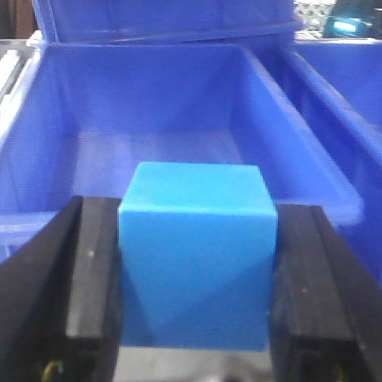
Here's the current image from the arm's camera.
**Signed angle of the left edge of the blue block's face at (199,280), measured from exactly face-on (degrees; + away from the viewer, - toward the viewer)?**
-3

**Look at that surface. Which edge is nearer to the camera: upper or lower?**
upper

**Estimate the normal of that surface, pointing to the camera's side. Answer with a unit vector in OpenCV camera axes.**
[0.03, 0.50, -0.86]

